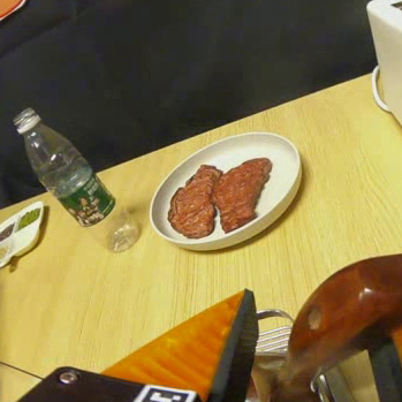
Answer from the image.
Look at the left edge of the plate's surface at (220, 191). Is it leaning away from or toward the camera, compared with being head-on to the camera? away from the camera
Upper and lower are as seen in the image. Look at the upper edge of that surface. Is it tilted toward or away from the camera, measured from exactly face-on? away from the camera
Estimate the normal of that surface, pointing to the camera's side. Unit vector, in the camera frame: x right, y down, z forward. [-0.45, -0.65, -0.62]
